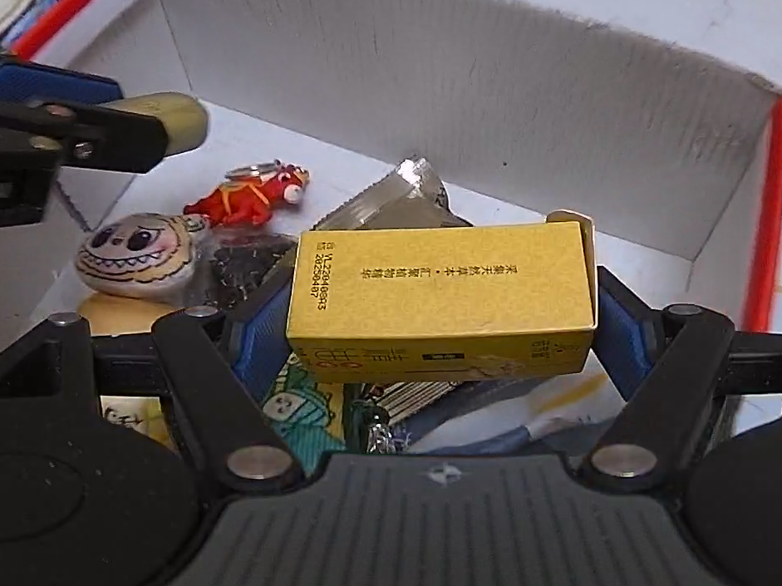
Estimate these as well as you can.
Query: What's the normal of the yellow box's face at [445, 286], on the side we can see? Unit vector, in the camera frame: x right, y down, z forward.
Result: x=-0.14, y=-0.48, z=-0.87
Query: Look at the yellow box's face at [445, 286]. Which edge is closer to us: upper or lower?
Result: Lower.
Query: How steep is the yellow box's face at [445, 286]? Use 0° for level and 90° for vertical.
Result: 4 deg.
